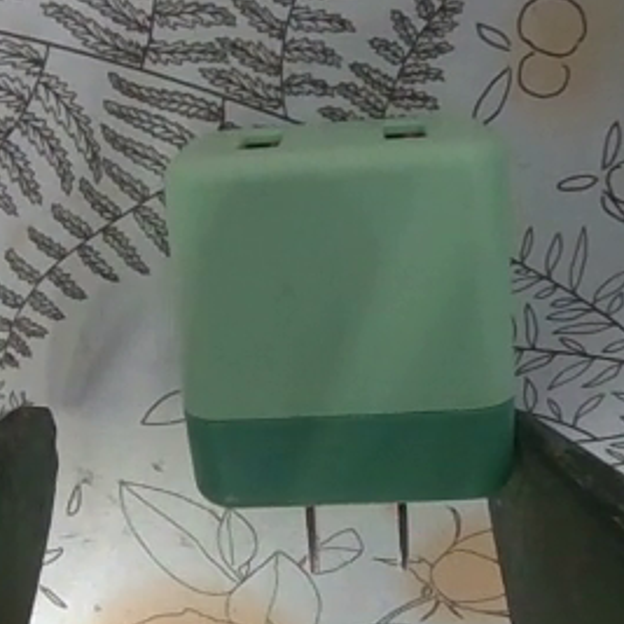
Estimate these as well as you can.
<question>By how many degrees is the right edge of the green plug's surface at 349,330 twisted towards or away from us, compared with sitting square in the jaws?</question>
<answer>3 deg towards.</answer>
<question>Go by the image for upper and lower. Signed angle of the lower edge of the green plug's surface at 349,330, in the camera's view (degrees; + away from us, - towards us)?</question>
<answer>18</answer>
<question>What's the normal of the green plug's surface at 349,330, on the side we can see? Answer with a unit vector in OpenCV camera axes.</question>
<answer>x=-0.02, y=0.29, z=-0.96</answer>
